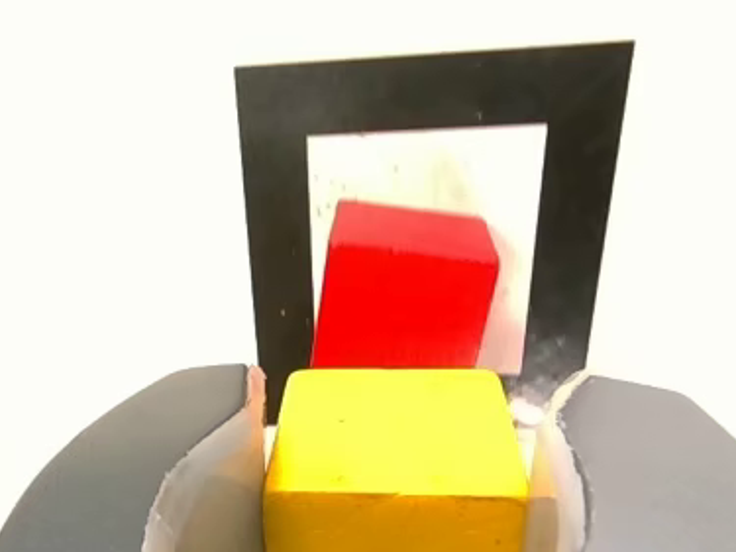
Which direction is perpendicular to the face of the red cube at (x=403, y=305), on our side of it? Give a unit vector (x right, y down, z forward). x=-0.02, y=0.31, z=-0.95
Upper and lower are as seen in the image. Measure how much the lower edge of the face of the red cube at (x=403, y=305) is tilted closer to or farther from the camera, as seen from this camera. 20 deg farther from the camera
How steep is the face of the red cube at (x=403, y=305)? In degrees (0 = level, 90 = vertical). 1 deg
